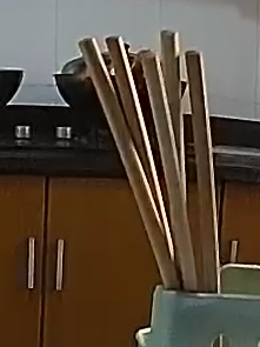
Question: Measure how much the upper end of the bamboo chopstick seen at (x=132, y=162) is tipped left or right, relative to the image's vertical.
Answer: Left by 20°

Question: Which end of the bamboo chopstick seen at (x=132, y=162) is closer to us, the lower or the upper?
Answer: Upper

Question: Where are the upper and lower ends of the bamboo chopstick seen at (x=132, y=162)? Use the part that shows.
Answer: (x=84, y=38) and (x=174, y=289)

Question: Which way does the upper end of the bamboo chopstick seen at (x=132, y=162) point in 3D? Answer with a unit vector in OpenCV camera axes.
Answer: (-0.31, -0.92, -0.25)

